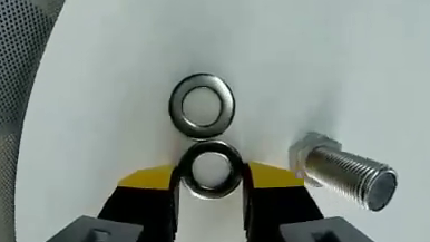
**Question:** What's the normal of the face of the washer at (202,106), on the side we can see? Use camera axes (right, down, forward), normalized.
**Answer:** (0.04, 0.10, -0.99)

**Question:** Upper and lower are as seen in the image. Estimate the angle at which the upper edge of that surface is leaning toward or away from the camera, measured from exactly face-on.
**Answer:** toward by 2°

